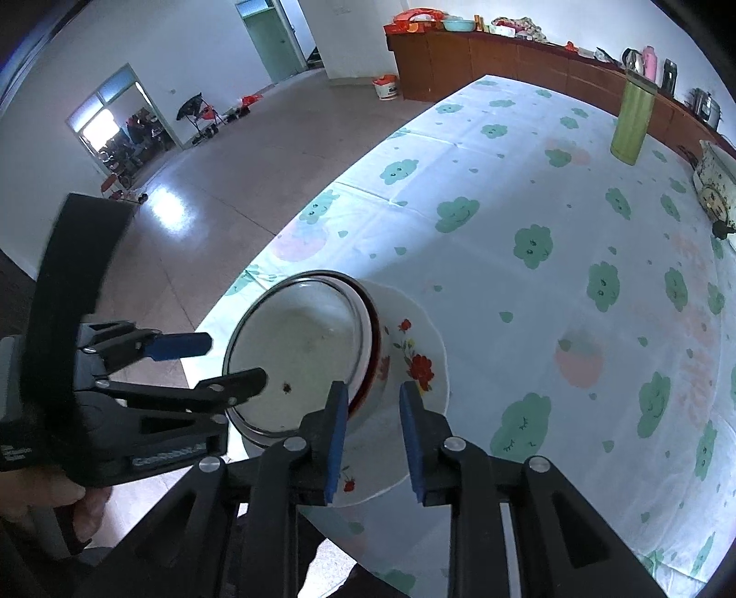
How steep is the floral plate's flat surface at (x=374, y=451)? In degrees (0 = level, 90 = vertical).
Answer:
14°
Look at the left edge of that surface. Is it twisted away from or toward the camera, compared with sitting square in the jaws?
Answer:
away
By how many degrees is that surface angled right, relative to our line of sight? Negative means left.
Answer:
-27
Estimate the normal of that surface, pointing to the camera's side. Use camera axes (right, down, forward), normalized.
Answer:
[-0.46, -0.51, -0.72]
